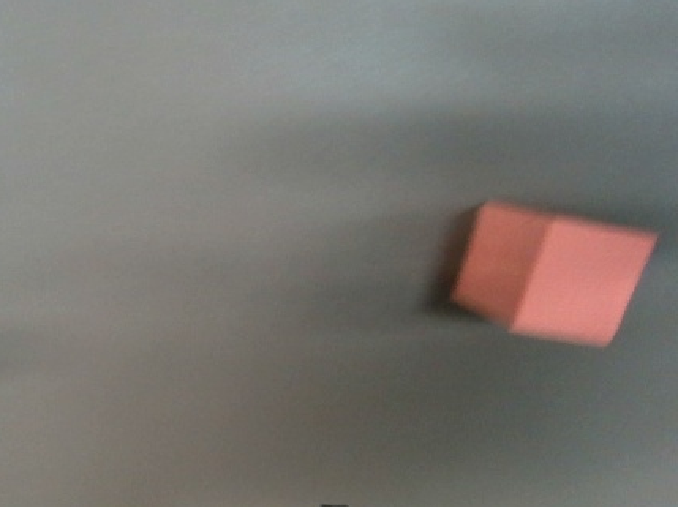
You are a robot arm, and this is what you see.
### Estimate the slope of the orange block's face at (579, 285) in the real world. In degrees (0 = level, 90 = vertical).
1 deg

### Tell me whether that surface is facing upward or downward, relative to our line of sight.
down

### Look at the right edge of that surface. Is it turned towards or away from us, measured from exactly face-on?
away

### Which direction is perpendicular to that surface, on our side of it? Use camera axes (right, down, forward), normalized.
(0.31, 0.20, -0.93)

